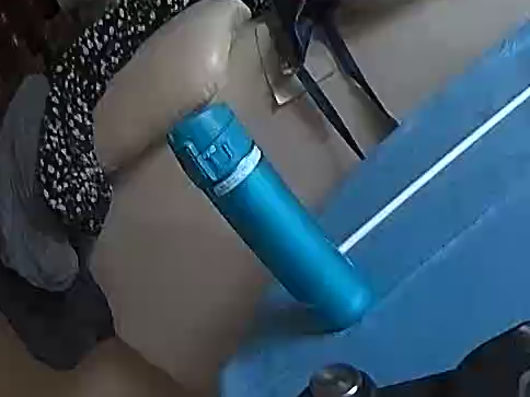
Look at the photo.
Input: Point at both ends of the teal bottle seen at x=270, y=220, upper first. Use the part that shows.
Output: x=191, y=111 and x=359, y=321
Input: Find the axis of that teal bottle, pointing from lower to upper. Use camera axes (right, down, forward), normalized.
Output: (-0.60, -0.72, -0.35)
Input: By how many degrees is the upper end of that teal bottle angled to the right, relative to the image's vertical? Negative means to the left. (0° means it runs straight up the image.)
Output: -39
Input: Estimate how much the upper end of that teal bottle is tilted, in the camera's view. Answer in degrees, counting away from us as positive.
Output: -23
